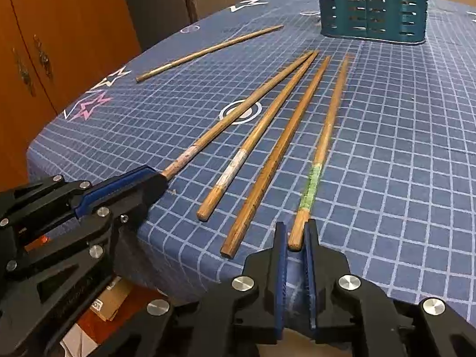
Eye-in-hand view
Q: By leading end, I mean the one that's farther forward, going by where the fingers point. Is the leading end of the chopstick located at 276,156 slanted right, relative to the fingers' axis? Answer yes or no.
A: yes
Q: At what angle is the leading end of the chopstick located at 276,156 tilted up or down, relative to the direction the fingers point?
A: up by 29°
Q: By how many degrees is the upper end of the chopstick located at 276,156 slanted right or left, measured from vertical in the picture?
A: right by 27°
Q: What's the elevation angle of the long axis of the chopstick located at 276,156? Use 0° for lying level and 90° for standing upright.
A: 0°
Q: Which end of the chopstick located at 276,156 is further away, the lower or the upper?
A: upper
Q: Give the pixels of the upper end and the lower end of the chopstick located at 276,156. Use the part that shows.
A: 328,56 and 225,257
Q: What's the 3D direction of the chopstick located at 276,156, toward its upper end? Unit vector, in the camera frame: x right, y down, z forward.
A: x=0.42, y=-0.71, z=0.56
